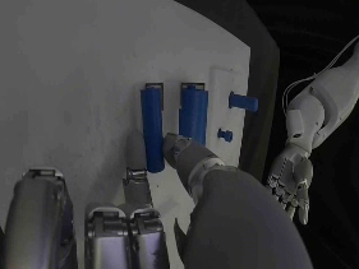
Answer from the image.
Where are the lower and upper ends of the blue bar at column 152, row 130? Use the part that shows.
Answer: column 154, row 172 and column 151, row 87
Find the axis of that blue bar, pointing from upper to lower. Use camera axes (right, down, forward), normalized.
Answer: x=0.00, y=0.97, z=0.25
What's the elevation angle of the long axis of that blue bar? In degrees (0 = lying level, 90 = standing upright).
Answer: 1 degree
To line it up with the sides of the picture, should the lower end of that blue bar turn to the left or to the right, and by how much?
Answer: turn it left by 2 degrees
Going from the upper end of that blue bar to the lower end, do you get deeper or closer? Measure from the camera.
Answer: deeper
